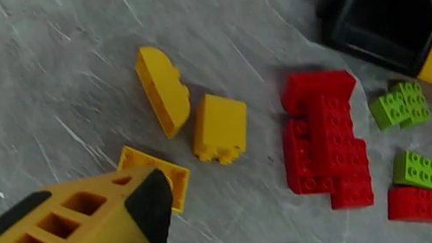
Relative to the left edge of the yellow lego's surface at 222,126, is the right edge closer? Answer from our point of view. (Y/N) N
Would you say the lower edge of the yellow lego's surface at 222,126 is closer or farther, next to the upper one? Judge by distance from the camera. Closer
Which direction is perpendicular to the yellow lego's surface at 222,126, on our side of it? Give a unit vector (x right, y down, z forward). (0.29, -0.34, -0.90)
